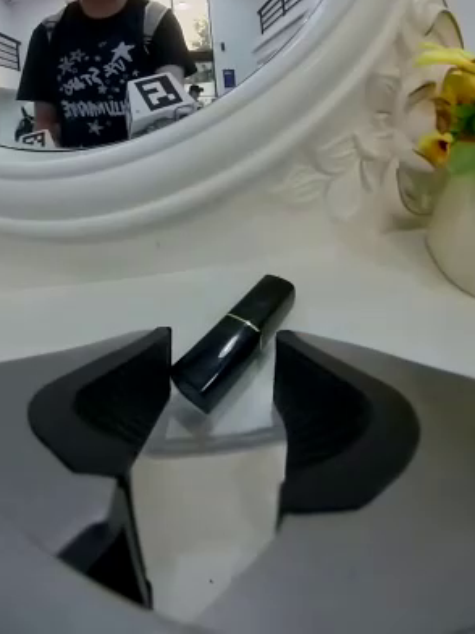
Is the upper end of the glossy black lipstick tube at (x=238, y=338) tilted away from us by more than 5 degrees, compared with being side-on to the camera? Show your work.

Ends: upper (x=285, y=279); lower (x=185, y=396)
Axis, lower to upper (right, down, forward): x=0.59, y=-0.65, z=0.49
Result: Yes

